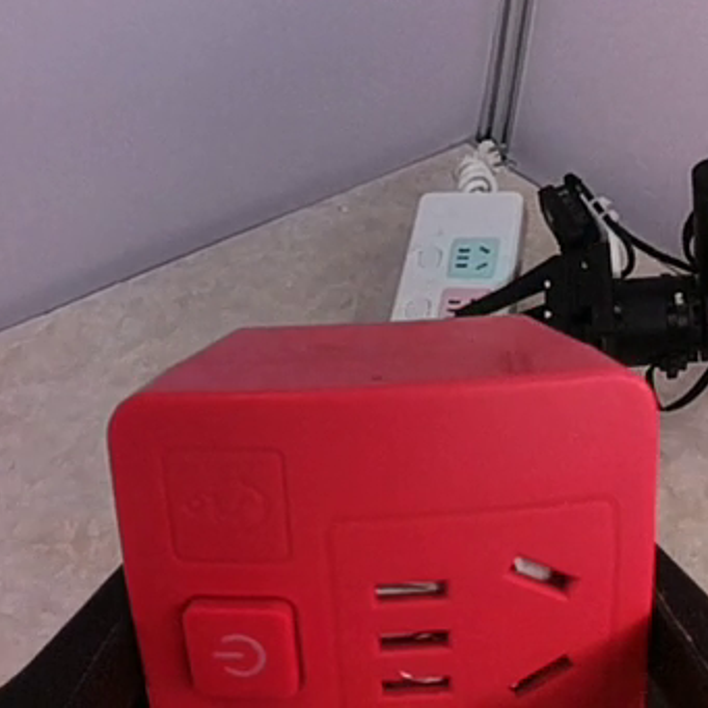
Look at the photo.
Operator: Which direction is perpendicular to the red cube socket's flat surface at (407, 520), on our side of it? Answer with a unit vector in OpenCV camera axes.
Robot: [-0.01, 0.12, -0.99]
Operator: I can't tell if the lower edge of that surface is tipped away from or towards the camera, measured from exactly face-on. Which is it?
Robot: Away.
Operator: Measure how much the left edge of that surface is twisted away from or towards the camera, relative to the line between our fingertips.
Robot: Towards by 2°.
